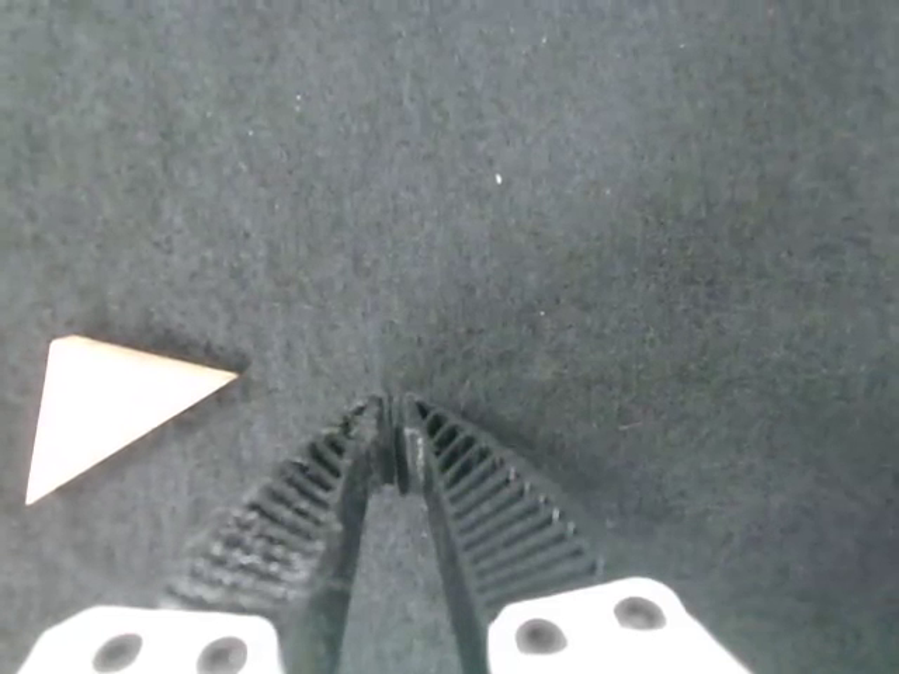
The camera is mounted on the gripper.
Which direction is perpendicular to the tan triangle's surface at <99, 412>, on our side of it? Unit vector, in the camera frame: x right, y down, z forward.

[0.02, 0.12, -0.99]

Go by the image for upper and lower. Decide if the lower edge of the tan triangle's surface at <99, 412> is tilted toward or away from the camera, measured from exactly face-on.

Away from the camera

